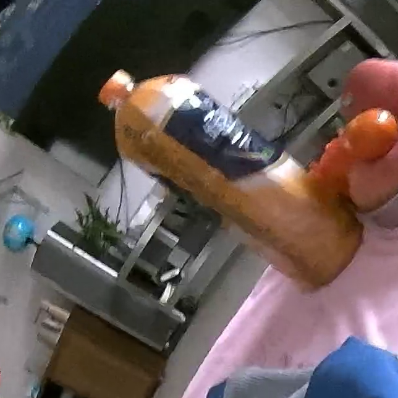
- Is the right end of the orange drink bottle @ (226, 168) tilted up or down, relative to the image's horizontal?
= down
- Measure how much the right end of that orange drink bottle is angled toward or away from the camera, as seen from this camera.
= 3° away from the camera
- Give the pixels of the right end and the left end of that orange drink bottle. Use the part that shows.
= (348, 263) and (106, 82)
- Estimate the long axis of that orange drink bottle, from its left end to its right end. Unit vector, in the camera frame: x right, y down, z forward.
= x=0.81, y=0.59, z=0.04
